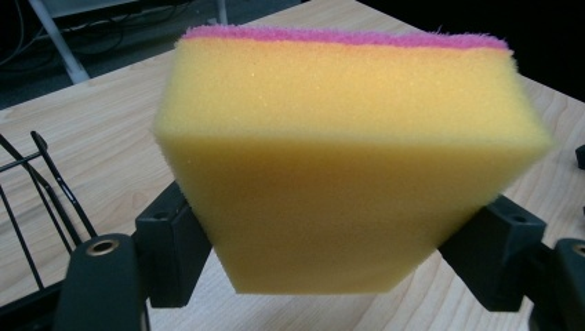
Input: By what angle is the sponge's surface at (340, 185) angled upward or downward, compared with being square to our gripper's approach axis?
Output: 37° down
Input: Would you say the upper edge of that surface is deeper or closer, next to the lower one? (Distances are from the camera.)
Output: closer
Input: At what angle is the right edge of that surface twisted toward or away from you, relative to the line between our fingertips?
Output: 0°
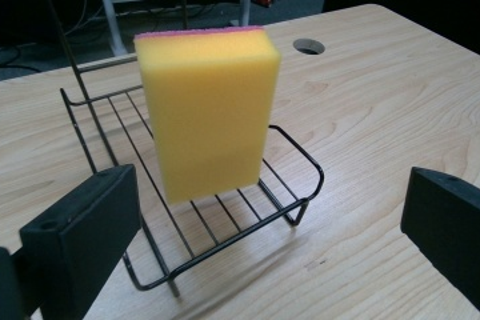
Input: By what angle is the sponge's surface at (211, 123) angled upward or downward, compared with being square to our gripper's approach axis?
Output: 30° down
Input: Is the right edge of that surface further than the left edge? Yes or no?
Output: yes
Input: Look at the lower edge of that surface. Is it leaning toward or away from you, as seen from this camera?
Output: away
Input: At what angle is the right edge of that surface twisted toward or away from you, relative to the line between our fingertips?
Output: 16° away
